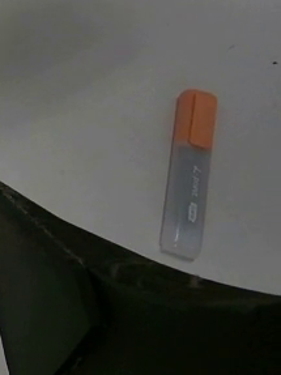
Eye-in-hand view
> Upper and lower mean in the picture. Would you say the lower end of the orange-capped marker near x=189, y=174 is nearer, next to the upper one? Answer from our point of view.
yes
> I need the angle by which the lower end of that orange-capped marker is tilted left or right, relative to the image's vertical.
left by 7 deg
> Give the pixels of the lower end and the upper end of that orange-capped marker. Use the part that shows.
x=178, y=257 and x=199, y=90
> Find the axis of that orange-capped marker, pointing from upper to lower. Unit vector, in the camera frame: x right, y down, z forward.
(-0.15, 0.96, -0.25)
